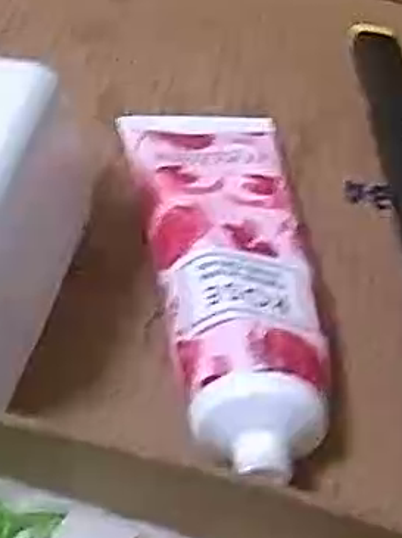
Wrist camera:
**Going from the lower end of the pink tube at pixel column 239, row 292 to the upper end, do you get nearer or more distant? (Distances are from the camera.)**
more distant

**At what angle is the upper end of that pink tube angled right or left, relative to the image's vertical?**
left by 10 degrees

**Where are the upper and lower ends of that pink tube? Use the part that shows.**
column 198, row 104 and column 263, row 484

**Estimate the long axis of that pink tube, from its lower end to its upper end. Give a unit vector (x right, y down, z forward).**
x=-0.06, y=-0.65, z=0.76

